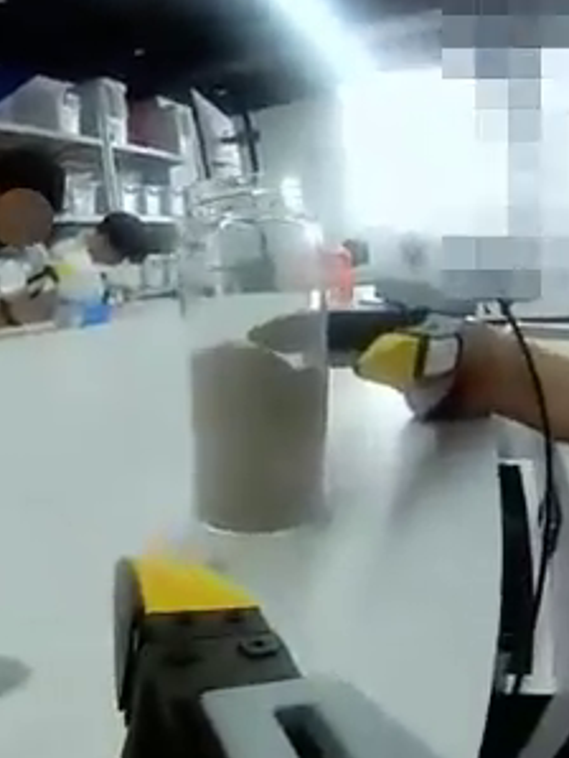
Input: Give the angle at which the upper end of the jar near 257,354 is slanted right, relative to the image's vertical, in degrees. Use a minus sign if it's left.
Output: -2
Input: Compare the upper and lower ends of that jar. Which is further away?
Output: Lower
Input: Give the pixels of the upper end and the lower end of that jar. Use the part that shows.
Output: 242,175 and 254,532
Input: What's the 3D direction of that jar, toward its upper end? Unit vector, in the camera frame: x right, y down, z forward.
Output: (-0.03, -0.98, -0.18)
